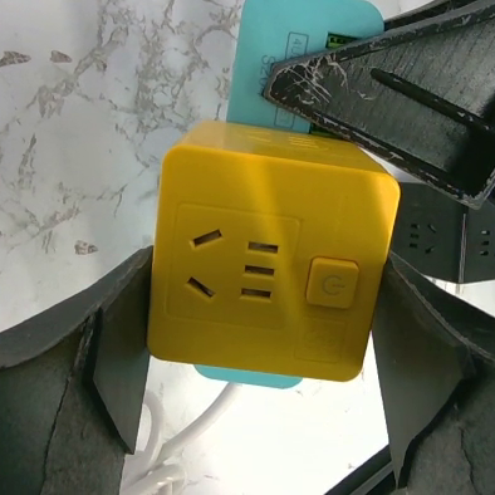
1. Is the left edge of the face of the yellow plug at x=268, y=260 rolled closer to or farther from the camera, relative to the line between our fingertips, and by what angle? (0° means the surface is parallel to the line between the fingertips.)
1 degree closer to the camera
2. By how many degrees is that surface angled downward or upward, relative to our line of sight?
19 degrees downward
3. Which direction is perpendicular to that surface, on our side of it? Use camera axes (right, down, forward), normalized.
[-0.04, 0.30, -0.95]
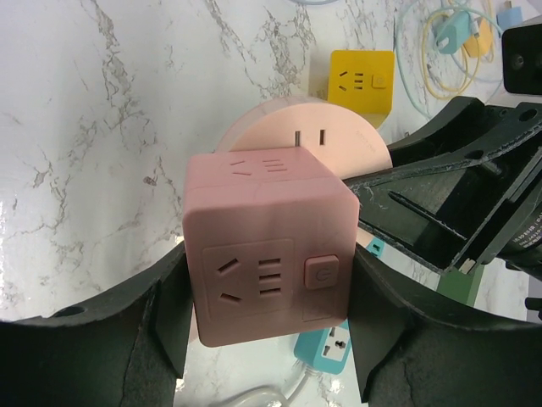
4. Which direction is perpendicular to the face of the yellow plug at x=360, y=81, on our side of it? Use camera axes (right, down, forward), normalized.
[-0.16, -0.01, -0.99]
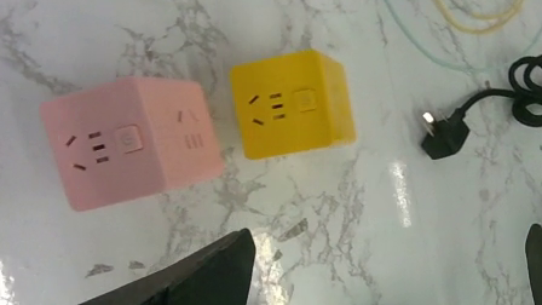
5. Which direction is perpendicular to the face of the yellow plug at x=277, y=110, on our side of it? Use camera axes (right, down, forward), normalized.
[-0.41, 0.06, -0.91]
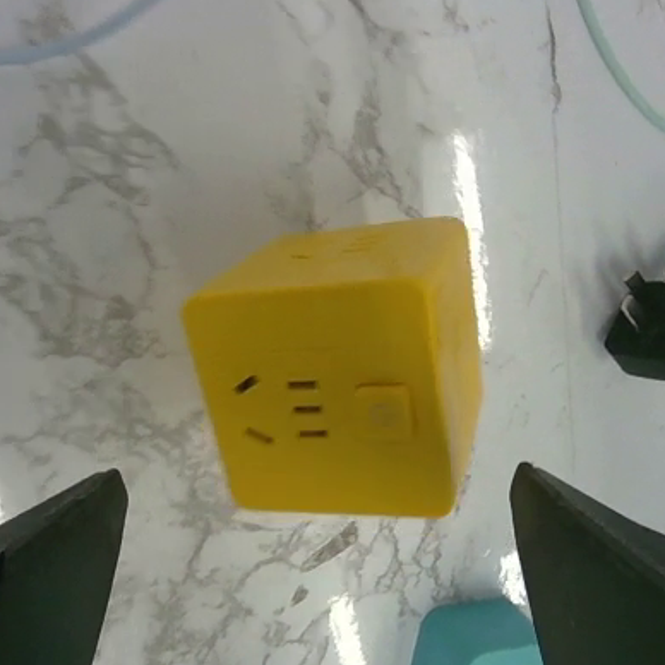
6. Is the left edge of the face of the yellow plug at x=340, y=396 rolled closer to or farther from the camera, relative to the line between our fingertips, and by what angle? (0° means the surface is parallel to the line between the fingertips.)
19 degrees farther from the camera
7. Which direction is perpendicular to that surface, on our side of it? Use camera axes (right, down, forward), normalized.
[-0.32, 0.35, -0.88]
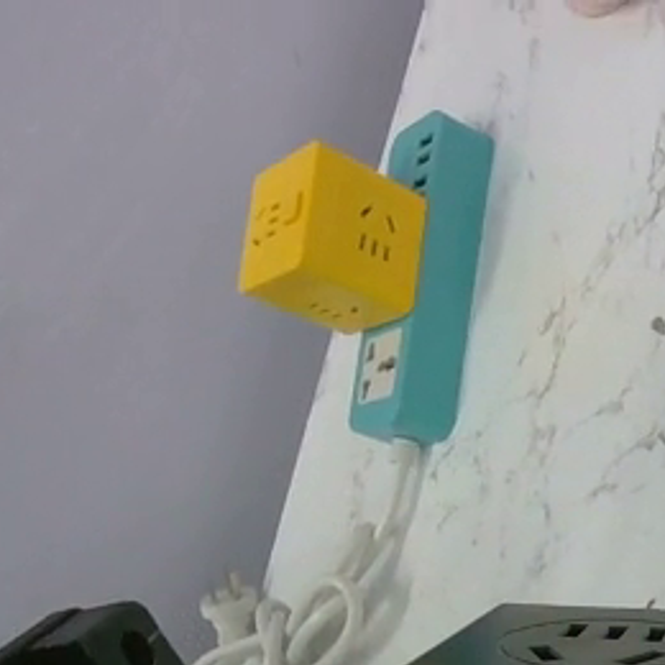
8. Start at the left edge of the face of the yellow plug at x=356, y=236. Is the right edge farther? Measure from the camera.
yes
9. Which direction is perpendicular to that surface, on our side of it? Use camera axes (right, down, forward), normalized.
[0.52, -0.20, -0.83]
